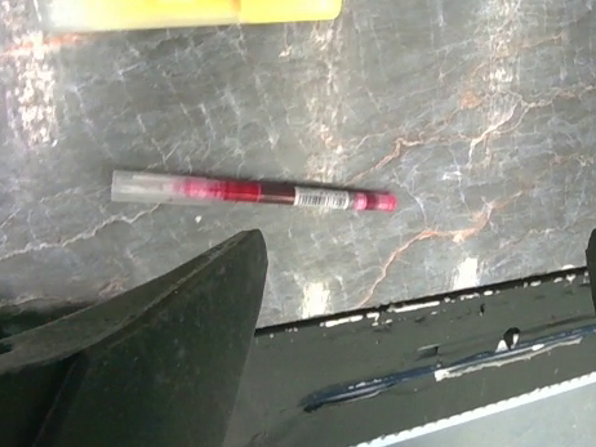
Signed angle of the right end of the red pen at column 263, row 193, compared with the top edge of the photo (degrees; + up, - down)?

-3

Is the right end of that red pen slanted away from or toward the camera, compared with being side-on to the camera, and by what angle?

Away by 14°

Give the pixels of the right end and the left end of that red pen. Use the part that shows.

column 396, row 201 and column 111, row 184

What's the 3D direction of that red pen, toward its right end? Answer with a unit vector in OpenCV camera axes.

x=0.96, y=0.04, z=0.29

